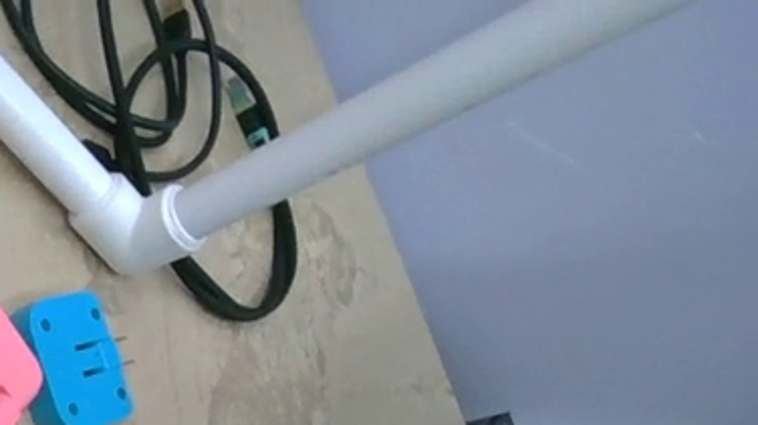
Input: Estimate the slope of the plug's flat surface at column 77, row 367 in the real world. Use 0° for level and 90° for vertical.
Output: 1°
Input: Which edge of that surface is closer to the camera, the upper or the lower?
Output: lower
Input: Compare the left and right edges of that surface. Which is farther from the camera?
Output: right
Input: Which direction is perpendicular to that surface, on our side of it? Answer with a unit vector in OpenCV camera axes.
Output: [0.87, -0.33, -0.37]
